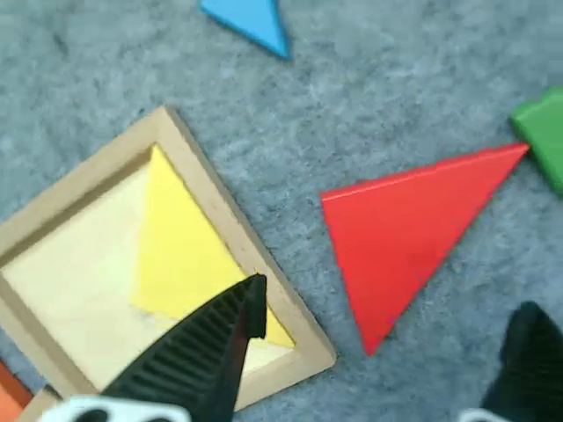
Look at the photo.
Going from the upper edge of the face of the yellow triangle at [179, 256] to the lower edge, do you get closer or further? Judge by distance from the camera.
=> further
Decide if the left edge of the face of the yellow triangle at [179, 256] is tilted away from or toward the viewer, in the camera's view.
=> away
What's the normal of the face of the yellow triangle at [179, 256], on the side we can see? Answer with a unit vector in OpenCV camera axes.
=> [-0.15, 0.27, -0.95]
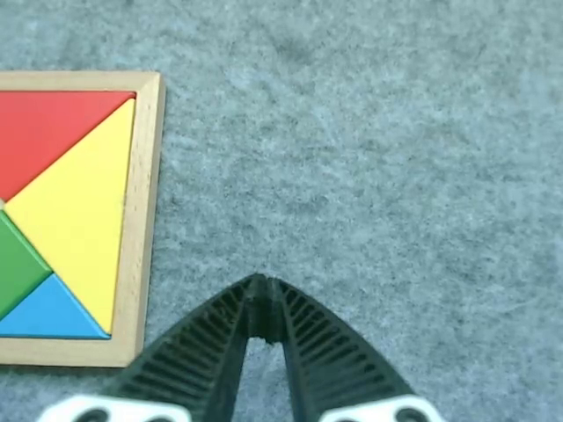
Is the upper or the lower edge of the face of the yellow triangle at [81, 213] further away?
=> the upper edge
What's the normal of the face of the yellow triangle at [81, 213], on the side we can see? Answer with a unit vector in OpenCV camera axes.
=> [-0.04, -0.20, -0.98]
